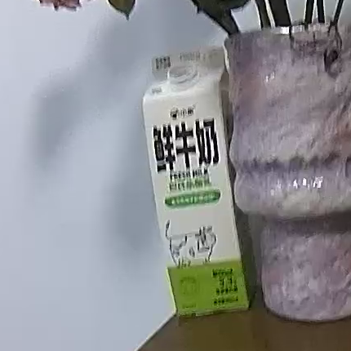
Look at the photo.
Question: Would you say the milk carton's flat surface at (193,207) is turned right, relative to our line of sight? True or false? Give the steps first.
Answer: Normal (right, down, forward): [-0.27, 0.18, -0.95]
Result: false

